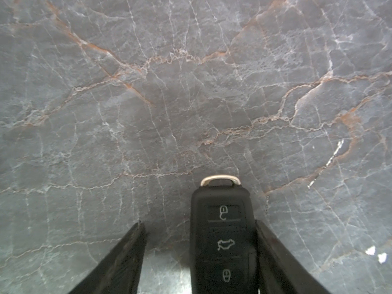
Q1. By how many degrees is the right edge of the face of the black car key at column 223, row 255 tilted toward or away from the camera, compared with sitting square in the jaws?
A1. 2 degrees toward the camera

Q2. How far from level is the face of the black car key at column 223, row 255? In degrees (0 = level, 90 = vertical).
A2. 8 degrees

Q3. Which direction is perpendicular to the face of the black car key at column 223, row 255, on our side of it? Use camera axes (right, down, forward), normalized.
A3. x=-0.05, y=-0.17, z=-0.98

